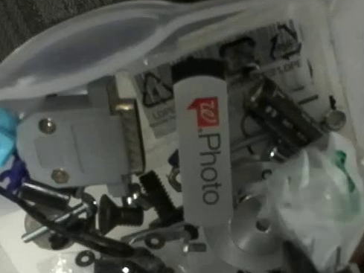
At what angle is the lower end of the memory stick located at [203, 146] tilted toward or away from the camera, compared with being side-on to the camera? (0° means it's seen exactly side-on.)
Away by 11°
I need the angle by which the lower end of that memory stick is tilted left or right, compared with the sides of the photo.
Right by 5°
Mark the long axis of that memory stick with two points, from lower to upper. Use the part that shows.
[211, 228] and [195, 59]
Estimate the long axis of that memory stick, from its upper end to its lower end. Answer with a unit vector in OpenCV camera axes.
x=0.10, y=0.98, z=0.17
